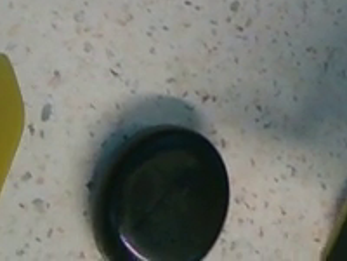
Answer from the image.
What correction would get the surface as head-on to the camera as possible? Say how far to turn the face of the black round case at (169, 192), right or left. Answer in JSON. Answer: {"turn": "left", "degrees": 28}
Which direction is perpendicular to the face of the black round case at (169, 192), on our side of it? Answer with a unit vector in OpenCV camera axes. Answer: (0.47, -0.01, -0.88)
